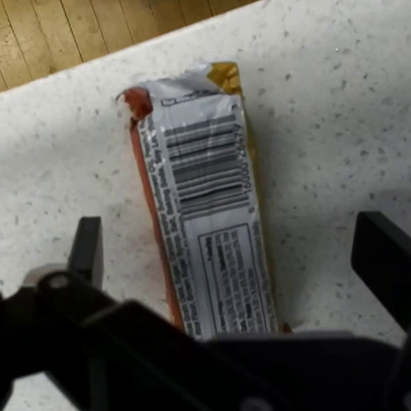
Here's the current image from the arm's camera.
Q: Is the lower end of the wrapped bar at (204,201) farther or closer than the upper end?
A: farther
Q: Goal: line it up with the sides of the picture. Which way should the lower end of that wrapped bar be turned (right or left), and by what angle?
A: turn it 7° left
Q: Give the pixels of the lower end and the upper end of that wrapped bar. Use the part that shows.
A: (221,338) and (187,68)
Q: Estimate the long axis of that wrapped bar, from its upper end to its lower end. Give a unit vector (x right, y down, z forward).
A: x=0.12, y=0.95, z=0.30
